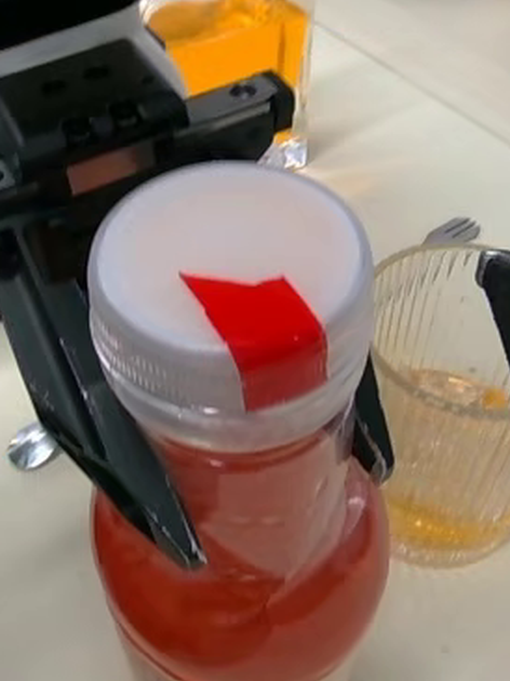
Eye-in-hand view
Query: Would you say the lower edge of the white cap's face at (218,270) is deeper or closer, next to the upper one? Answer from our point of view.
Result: Closer.
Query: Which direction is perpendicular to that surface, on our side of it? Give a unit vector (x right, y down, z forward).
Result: x=0.03, y=-0.64, z=-0.77
